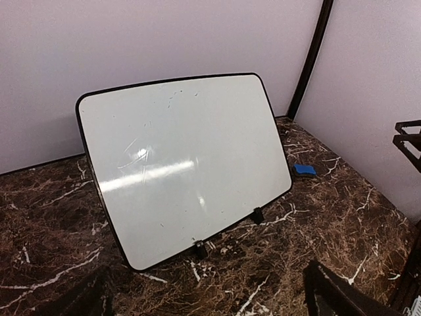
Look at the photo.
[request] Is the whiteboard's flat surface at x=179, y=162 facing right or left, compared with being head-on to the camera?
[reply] right
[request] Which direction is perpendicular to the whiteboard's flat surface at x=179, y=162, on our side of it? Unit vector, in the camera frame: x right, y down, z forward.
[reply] (0.53, -0.13, -0.84)
